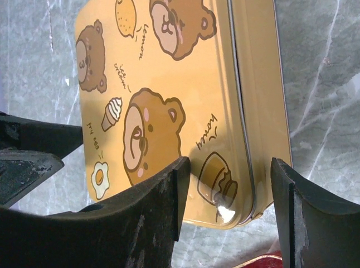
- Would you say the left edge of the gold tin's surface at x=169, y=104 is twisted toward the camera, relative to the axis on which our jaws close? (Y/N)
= N
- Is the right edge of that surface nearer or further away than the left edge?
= Nearer
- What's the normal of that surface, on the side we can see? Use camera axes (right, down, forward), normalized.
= [-0.75, 0.08, -0.65]
